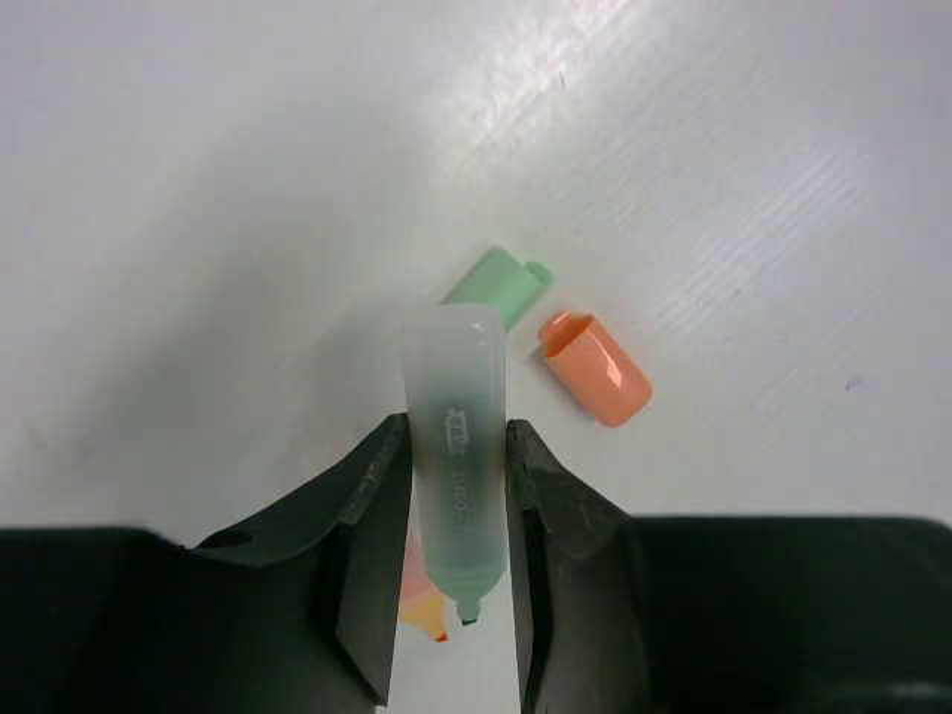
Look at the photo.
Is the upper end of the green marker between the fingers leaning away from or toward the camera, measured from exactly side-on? toward
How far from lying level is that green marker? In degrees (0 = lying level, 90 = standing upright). 3°
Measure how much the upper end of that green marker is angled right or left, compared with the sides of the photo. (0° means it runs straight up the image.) 4° left
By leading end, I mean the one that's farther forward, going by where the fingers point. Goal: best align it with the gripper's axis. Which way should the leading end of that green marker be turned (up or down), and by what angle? turn it 61° down
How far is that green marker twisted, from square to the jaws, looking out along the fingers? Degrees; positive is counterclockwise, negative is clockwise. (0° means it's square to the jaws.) 2
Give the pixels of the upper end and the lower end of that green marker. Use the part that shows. (449,305) and (469,623)
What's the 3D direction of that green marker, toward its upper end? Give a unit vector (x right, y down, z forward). [-0.04, -0.93, -0.36]
